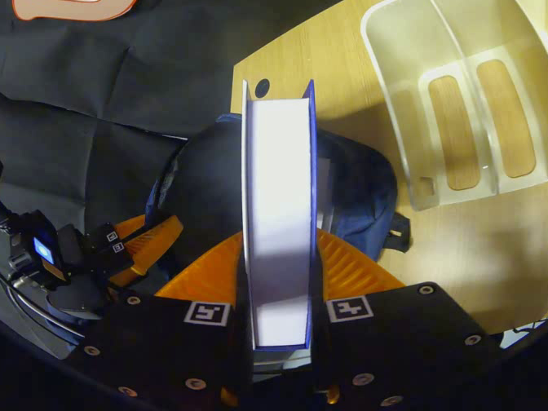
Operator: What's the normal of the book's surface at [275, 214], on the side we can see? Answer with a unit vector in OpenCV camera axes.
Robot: x=0.03, y=0.19, z=-0.98
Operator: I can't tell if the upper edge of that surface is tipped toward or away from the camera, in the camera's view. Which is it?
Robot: Toward.
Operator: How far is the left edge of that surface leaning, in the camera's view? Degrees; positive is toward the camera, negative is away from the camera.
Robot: 2
